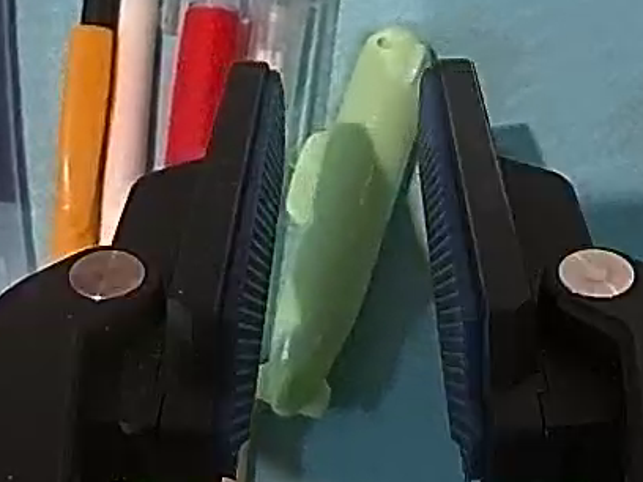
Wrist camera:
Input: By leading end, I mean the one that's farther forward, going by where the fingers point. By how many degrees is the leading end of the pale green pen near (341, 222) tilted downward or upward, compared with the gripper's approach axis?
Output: upward by 46 degrees
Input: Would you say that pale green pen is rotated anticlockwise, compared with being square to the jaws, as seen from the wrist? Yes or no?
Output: no
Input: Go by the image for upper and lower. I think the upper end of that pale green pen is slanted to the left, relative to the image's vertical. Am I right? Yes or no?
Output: no
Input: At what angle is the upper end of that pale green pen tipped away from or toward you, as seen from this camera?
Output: away from me by 7 degrees
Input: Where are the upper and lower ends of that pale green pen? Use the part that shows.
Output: (397, 27) and (282, 414)
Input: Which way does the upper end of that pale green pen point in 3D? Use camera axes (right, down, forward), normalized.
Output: [0.28, -0.96, 0.09]
